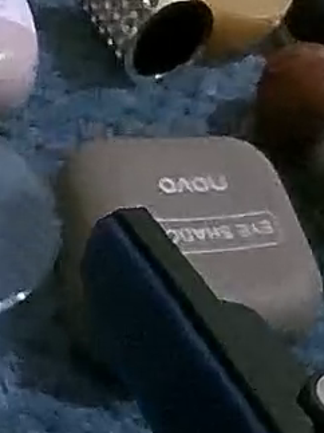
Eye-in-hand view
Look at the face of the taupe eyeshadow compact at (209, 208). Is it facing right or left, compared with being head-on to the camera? right
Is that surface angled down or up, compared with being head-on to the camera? up
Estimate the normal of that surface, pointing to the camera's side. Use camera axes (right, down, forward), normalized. [0.34, -0.62, -0.71]
